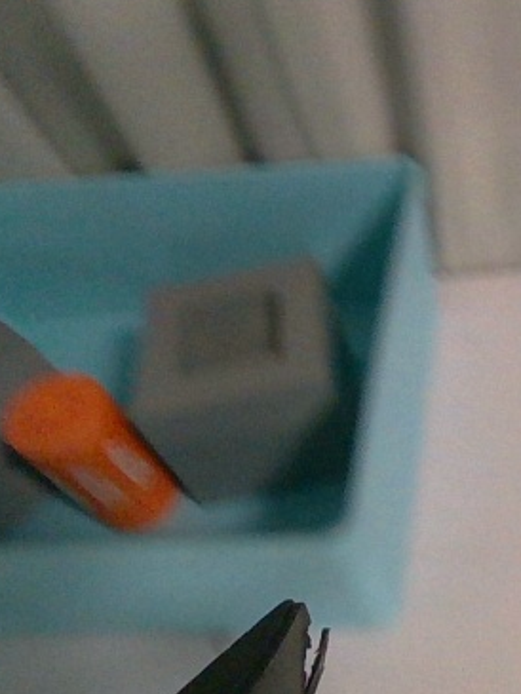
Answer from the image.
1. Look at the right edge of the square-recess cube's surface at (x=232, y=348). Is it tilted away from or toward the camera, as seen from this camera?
toward the camera
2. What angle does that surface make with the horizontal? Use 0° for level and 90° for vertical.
3 degrees
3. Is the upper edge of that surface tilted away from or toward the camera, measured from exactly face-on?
away from the camera
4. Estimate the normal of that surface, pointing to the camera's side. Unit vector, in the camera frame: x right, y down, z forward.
[-0.29, -0.71, -0.65]
